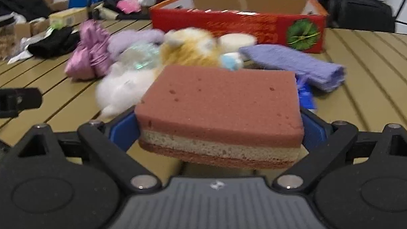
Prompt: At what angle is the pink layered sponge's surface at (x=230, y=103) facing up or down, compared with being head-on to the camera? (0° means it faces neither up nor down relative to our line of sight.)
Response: up by 51 degrees

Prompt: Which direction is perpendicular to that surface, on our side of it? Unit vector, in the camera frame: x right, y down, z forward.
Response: [-0.03, -0.74, -0.67]

